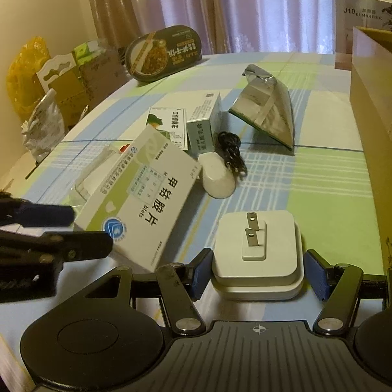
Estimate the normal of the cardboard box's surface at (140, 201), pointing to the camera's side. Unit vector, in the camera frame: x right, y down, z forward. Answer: x=0.45, y=-0.42, z=-0.79
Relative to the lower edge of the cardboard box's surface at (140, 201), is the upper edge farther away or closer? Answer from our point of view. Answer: Farther away
